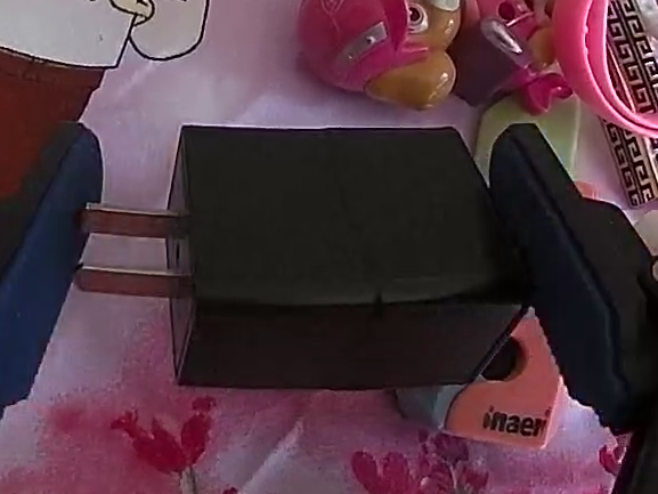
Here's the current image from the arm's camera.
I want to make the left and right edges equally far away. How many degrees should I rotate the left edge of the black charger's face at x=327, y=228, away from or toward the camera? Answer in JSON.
{"turn": "away", "degrees": 7}
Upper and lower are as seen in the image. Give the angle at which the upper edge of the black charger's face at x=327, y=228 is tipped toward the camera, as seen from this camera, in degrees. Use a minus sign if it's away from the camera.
-30
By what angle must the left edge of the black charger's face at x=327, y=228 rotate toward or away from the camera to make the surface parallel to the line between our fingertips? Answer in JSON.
{"turn": "away", "degrees": 3}
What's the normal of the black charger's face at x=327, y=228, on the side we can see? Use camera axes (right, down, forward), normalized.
(0.11, -0.47, -0.88)
